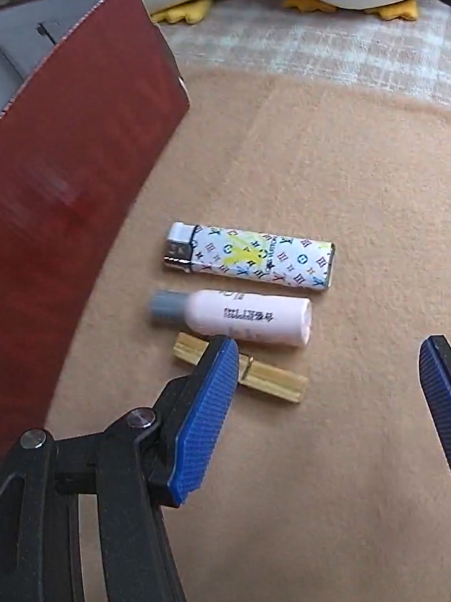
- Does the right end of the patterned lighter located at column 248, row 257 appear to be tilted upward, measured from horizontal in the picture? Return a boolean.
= false
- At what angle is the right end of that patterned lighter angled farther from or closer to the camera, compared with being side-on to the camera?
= closer by 19°
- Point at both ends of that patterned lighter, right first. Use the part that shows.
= column 332, row 270 and column 165, row 243
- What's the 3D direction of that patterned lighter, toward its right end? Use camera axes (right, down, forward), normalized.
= (0.92, 0.17, -0.35)
